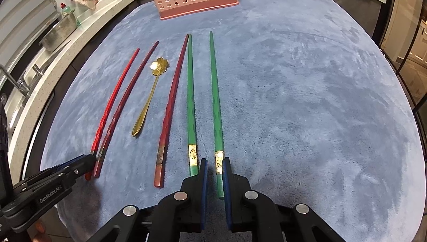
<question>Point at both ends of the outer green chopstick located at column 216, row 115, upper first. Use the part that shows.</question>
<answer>column 211, row 31 and column 221, row 198</answer>
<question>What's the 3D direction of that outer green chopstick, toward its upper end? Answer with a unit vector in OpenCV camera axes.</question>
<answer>(-0.04, -0.86, 0.51)</answer>
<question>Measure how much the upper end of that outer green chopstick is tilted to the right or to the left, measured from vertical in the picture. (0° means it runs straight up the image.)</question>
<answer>3 deg left</answer>
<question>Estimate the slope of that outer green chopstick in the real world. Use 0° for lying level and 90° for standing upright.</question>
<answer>0 deg</answer>
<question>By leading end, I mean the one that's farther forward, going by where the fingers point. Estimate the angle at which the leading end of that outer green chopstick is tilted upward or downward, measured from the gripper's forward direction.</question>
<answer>45 deg up</answer>
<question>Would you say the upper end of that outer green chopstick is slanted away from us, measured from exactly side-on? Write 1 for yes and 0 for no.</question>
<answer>1</answer>
